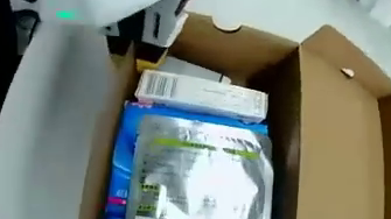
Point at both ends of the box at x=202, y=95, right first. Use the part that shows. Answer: x=267, y=111 and x=137, y=84
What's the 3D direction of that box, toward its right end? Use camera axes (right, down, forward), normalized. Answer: (0.97, 0.20, 0.10)
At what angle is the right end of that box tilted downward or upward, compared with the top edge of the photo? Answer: down by 12 degrees
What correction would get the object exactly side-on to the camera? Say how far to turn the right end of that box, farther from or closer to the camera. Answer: turn it closer to the camera by 7 degrees
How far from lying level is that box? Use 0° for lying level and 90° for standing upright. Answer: 3 degrees
